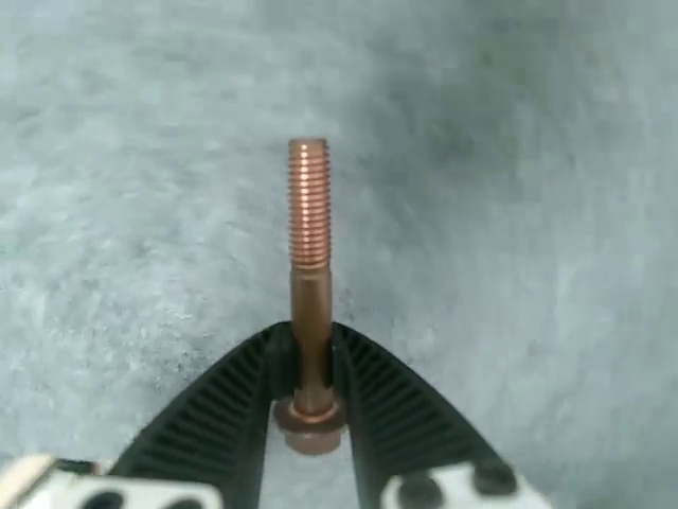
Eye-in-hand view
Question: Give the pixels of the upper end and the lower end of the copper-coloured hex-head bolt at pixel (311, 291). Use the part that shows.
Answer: (309, 138) and (313, 453)

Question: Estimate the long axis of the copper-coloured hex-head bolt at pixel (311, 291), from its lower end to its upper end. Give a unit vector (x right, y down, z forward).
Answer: x=0.01, y=-0.94, z=-0.35

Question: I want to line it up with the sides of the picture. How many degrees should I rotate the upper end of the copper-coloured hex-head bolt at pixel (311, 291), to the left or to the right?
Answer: turn it to the right by 1 degree

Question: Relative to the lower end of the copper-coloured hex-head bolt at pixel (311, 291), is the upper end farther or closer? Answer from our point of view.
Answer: closer

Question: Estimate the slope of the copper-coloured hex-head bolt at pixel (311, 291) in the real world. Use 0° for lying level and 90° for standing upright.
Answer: 3 degrees

